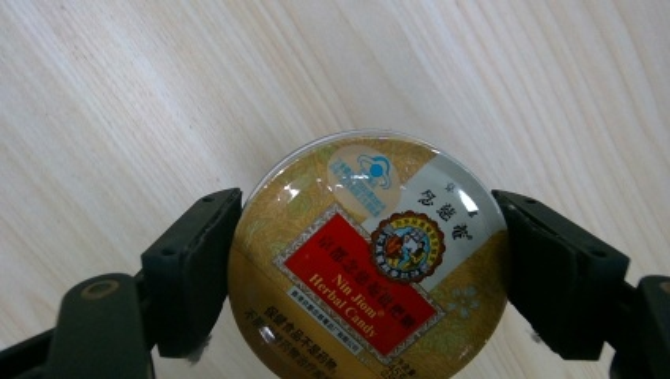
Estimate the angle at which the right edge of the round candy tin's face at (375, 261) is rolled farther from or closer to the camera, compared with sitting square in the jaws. Farther from the camera by 3°
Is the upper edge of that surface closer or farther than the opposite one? Closer
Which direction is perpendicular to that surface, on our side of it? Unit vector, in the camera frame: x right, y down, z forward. (0.06, 0.18, -0.98)
